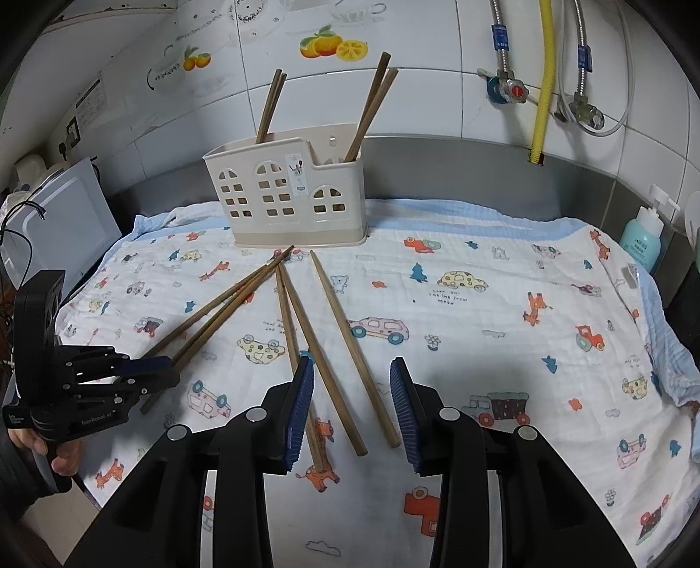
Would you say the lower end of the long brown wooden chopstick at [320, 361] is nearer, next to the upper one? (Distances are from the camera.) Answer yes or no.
yes
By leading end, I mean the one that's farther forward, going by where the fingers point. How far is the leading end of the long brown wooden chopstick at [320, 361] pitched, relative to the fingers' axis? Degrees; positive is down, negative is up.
-28
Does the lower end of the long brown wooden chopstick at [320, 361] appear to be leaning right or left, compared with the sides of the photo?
right
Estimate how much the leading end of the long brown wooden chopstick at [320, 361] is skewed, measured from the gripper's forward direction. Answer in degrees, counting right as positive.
-26
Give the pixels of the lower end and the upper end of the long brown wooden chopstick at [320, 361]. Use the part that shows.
[364, 455] and [281, 265]
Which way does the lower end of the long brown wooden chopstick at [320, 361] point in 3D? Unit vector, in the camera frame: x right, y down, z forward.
(0.40, 0.59, -0.70)
